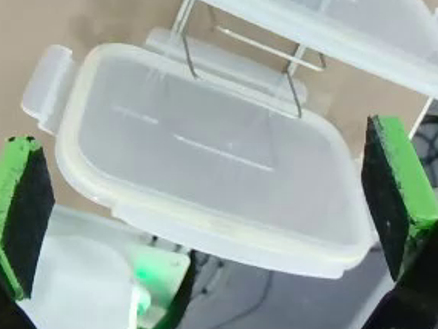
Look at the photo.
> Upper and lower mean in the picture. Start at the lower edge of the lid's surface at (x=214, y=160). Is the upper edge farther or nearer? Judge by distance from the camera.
farther
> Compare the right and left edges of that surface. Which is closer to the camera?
the left edge
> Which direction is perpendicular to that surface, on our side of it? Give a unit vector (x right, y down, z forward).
x=0.40, y=-0.69, z=-0.60
